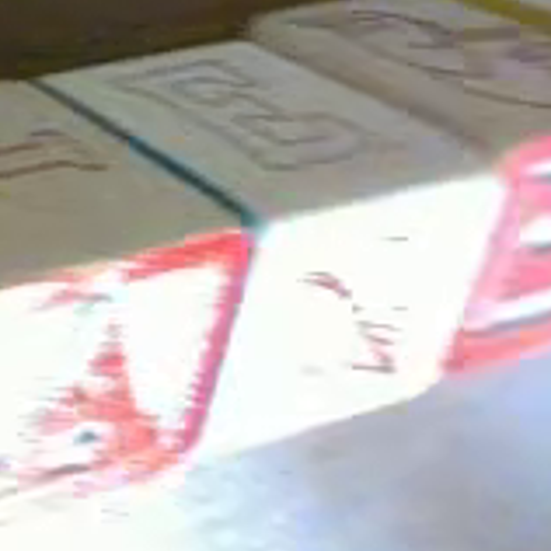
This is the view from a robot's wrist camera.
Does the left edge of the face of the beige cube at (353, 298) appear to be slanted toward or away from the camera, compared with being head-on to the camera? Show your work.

Normal (right, down, forward): x=0.73, y=0.47, z=-0.50
Result: Toward

